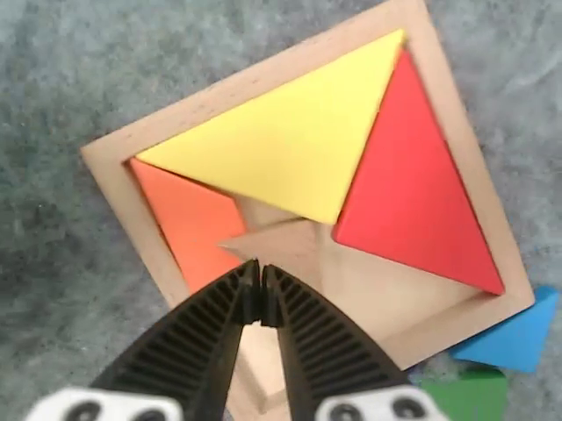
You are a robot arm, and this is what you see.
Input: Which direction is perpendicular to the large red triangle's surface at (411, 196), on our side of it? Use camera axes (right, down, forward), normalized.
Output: x=0.08, y=0.16, z=-0.98
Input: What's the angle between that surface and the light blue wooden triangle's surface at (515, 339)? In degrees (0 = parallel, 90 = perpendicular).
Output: 4°
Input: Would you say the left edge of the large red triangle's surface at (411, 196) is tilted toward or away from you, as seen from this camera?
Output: Toward
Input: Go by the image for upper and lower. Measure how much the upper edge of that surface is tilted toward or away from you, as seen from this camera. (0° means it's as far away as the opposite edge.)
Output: Toward by 8°
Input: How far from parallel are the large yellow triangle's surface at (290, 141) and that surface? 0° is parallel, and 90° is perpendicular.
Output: 0°
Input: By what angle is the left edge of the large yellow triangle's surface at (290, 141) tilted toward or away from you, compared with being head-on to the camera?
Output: Toward by 6°
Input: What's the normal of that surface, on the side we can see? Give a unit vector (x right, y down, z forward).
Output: x=0.09, y=0.16, z=-0.98
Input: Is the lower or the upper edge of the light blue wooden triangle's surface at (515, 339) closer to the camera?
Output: Upper
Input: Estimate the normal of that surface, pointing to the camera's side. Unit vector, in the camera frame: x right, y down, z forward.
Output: x=0.02, y=0.16, z=-0.99
